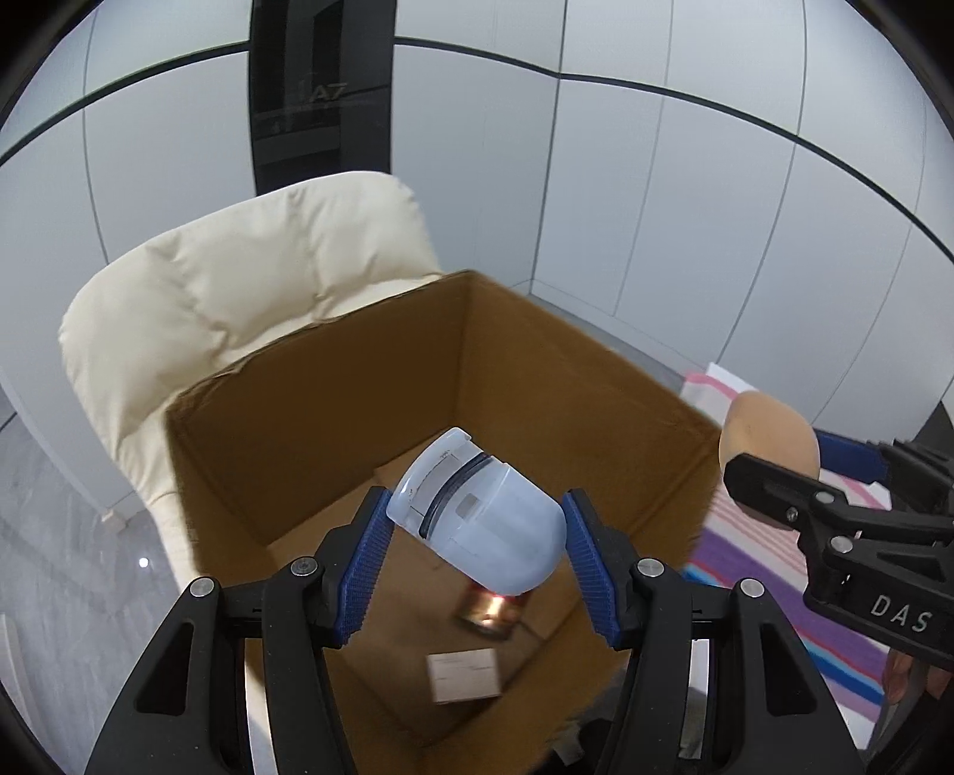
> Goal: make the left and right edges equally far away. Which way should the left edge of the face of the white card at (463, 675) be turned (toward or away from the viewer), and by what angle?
turn it 4° away from the viewer
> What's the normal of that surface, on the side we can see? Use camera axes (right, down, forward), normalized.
x=0.10, y=-0.69, z=-0.72
